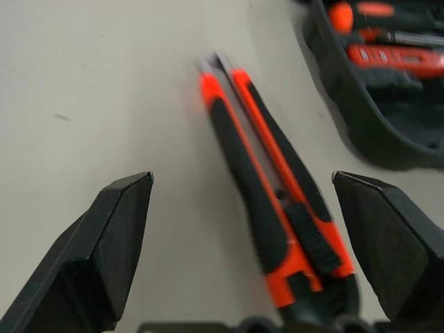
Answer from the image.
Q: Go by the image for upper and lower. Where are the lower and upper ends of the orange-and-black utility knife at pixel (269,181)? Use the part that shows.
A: (329,323) and (214,53)
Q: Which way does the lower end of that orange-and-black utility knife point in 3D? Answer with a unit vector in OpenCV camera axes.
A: [0.29, 0.84, -0.45]
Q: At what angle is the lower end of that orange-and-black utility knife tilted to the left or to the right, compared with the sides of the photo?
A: 23 degrees to the right
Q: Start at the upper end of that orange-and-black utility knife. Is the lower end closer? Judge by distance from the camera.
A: yes
